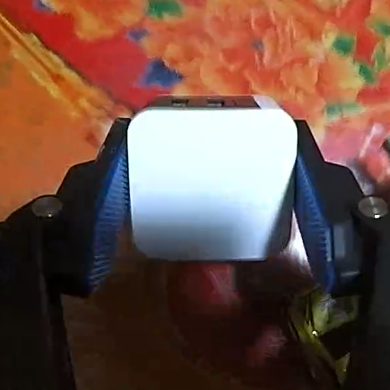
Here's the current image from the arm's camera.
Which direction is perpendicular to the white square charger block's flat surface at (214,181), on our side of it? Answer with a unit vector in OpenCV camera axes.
x=0.06, y=0.28, z=-0.96
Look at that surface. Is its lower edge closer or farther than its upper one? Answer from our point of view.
farther
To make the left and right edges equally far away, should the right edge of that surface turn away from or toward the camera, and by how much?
turn it 6° toward the camera
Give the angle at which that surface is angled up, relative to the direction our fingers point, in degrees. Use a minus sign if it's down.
23
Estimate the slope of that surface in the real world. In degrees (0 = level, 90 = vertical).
29°
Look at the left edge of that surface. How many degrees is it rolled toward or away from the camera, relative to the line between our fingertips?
4° toward
